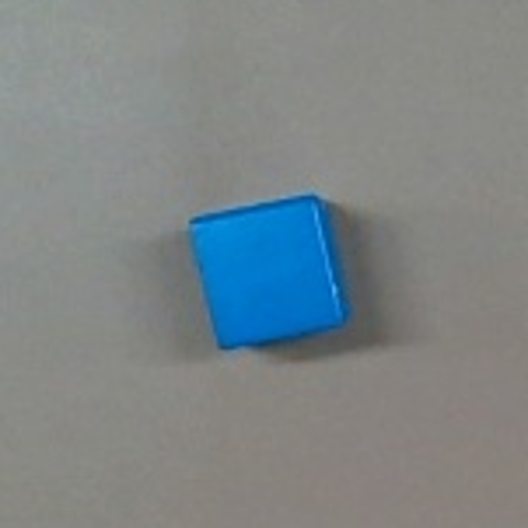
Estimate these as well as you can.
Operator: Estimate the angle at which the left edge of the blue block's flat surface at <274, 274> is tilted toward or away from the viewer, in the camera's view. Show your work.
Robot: Normal (right, down, forward): [-0.11, 0.01, -0.99]
Result: 6 degrees away.
